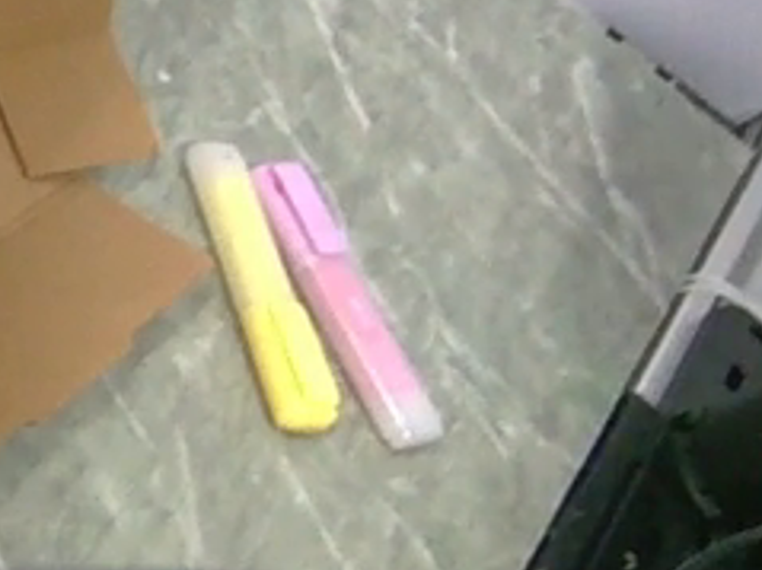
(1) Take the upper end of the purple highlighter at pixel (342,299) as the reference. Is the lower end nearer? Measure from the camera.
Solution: yes
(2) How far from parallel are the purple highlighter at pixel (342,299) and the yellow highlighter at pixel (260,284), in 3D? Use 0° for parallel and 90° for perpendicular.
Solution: 12 deg
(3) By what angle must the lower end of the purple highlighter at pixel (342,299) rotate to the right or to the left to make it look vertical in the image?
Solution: turn it to the left by 26 deg
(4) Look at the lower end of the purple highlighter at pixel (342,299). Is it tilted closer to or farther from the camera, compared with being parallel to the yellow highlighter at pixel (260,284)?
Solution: farther from the camera
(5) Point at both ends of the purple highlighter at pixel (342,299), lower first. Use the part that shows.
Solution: (414,445) and (273,161)
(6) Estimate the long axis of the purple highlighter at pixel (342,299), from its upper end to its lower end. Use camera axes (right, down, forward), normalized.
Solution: [0.40, 0.89, -0.21]
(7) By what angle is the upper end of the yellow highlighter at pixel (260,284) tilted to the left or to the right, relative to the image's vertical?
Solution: to the left by 21 deg
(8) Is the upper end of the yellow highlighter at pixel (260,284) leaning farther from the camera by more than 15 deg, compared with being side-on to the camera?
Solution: yes
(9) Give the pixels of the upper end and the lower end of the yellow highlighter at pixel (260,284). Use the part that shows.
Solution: (204,141) and (317,432)
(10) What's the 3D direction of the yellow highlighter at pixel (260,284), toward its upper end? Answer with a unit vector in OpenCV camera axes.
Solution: [-0.32, -0.85, 0.41]
